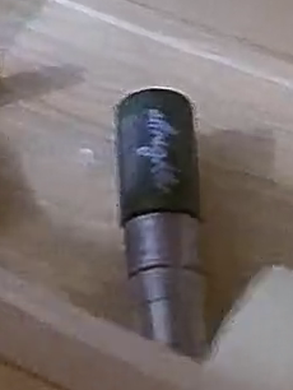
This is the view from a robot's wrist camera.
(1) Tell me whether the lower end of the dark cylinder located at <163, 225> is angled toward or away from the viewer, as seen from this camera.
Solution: Toward the viewer
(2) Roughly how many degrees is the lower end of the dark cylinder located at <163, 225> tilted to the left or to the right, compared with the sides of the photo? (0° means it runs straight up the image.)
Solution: 5° to the right
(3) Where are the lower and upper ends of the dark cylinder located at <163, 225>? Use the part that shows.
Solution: <176, 360> and <151, 89>
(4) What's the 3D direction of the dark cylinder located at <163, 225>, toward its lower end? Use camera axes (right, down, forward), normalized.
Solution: (0.07, 0.94, -0.34)
